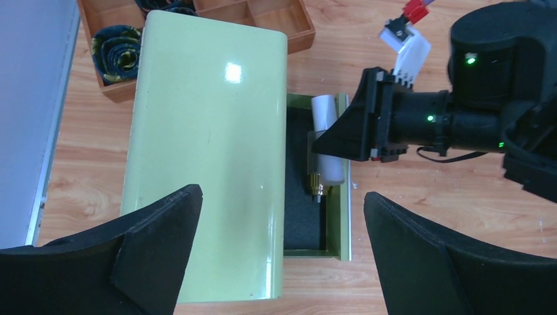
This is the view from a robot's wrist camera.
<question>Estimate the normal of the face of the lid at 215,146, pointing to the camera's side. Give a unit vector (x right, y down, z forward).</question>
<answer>x=0.18, y=-0.17, z=-0.97</answer>
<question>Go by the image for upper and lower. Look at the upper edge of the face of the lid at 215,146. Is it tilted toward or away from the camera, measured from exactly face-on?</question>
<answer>away from the camera</answer>
